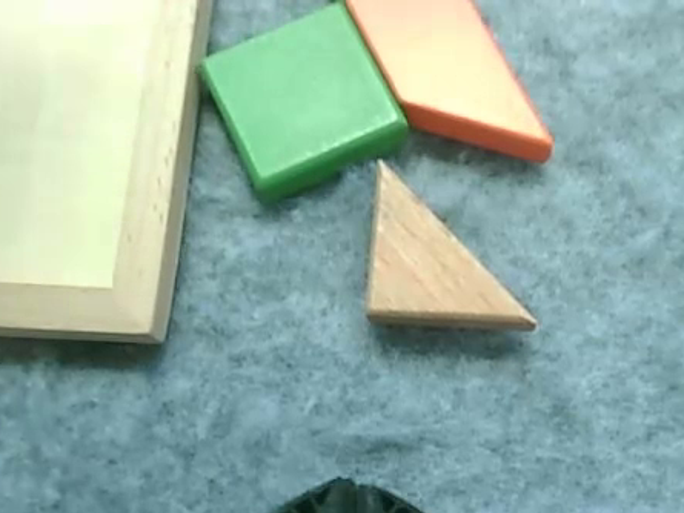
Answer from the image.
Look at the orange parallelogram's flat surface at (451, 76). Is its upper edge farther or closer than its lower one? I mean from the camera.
farther
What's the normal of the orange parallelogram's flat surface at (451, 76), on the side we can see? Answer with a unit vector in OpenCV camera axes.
[-0.08, -0.39, -0.92]
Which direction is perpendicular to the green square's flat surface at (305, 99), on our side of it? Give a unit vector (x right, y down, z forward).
[-0.09, -0.36, -0.93]
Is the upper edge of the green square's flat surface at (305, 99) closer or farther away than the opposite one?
farther away
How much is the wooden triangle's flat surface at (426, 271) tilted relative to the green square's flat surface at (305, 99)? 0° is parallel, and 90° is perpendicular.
2 deg
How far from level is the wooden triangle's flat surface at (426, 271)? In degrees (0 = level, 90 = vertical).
2 deg
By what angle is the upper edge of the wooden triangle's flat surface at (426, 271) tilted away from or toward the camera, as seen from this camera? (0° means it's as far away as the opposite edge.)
21 deg away
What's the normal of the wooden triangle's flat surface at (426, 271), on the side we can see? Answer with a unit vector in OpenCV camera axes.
[-0.10, -0.38, -0.92]
